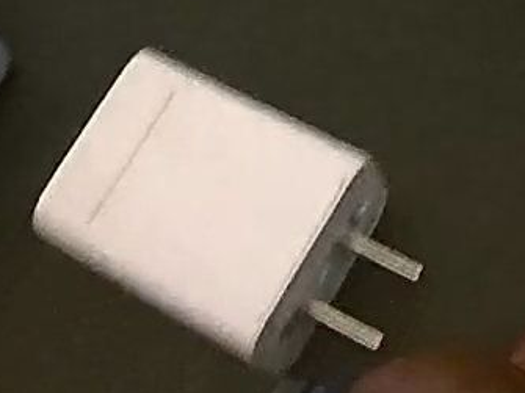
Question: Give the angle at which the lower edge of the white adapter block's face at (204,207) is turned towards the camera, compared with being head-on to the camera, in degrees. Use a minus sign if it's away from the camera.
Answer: 21

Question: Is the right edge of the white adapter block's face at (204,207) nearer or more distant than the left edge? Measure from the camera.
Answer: nearer

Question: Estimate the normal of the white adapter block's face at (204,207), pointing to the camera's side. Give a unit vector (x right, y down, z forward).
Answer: x=-0.27, y=-0.35, z=-0.90

